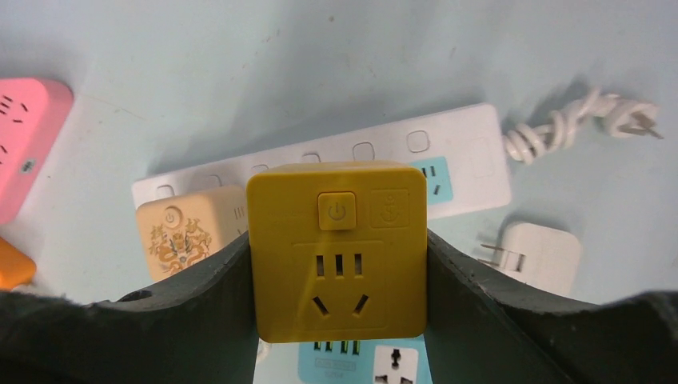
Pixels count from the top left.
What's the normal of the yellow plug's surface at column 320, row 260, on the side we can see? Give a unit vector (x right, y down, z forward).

(0.00, 0.07, -1.00)

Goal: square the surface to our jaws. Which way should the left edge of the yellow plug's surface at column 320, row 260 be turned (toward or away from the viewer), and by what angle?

0 degrees

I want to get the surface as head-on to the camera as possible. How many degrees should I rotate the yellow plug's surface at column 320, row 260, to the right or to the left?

turn it 3 degrees to the right

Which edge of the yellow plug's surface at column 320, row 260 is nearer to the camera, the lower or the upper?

the upper edge

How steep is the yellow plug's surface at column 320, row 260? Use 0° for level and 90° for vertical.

7 degrees

